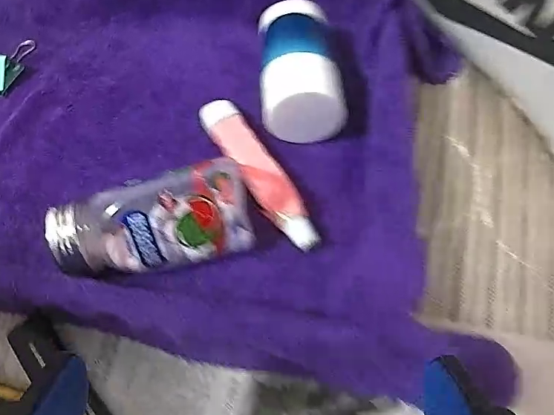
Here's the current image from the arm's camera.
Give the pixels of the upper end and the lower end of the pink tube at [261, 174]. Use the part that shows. [211, 101] and [311, 248]
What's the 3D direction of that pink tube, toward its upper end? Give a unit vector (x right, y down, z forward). [-0.50, -0.75, 0.44]
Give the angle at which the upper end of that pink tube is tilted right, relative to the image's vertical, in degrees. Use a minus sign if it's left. -34
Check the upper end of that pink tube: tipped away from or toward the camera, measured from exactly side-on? Away.
